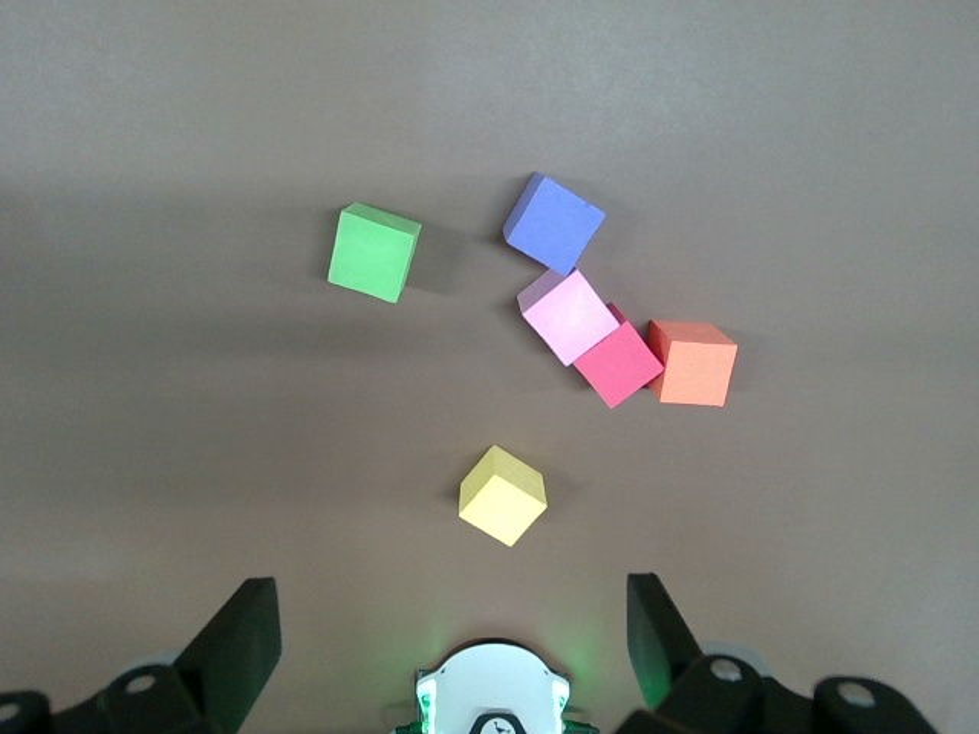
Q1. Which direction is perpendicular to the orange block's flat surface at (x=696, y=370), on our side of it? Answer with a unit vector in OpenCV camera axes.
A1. x=0.00, y=0.34, z=-0.94

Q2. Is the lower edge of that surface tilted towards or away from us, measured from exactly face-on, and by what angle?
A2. 21° away

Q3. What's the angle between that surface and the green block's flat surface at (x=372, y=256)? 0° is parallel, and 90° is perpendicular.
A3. 4°

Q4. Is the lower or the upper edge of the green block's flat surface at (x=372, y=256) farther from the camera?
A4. lower

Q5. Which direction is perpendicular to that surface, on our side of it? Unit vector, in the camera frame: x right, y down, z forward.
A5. x=0.00, y=0.40, z=-0.91

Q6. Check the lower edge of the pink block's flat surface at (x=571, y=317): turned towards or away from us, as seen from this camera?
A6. away

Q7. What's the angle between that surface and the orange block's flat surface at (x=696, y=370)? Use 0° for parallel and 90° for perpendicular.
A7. 3°

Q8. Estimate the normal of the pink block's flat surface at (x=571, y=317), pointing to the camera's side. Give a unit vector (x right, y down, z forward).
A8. x=-0.02, y=0.38, z=-0.92

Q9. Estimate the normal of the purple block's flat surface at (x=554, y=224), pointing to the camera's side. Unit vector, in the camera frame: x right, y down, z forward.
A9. x=-0.02, y=0.44, z=-0.90

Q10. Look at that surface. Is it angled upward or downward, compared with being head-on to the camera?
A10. down

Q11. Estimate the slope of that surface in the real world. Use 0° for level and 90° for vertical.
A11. 5°

